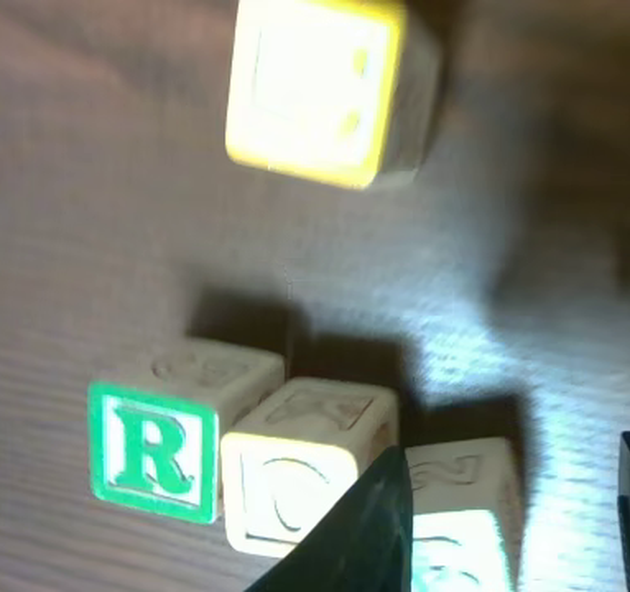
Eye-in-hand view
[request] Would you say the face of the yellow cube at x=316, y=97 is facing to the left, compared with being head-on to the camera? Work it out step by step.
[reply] Normal (right, down, forward): (-0.43, 0.25, -0.87)
Result: yes
